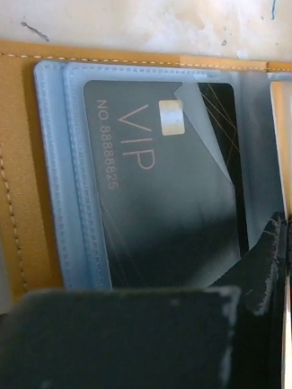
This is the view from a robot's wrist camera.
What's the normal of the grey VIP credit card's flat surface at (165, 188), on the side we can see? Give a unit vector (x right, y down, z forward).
(0.49, 0.01, -0.87)
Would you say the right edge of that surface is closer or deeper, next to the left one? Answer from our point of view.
Deeper
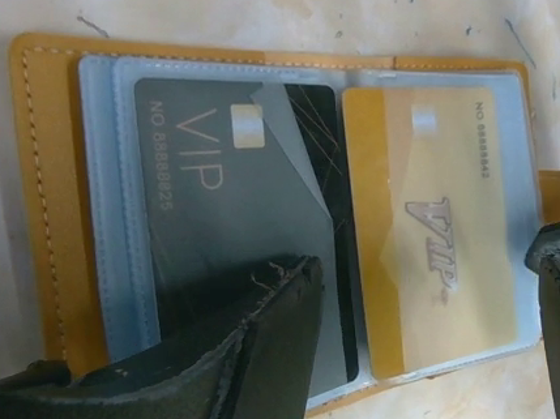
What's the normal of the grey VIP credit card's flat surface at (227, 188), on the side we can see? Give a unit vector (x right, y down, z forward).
(0.44, 0.00, -0.90)
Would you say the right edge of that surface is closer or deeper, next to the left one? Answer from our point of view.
Deeper
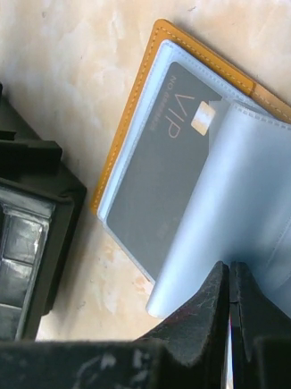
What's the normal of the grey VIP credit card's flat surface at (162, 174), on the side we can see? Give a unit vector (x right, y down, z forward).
(-0.76, 0.04, -0.64)
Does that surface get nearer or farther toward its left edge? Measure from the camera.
Farther
